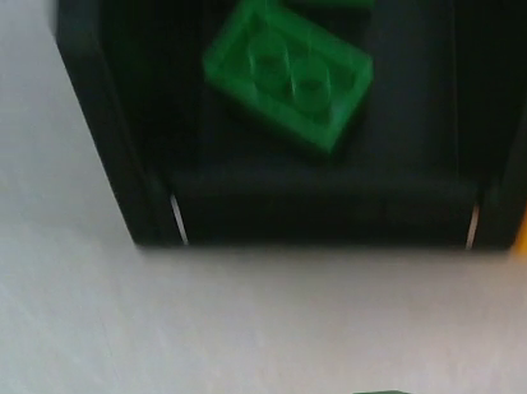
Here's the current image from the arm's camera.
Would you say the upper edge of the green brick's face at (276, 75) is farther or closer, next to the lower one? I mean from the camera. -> Farther.
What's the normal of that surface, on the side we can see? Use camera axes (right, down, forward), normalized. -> (-0.12, -0.19, -0.97)
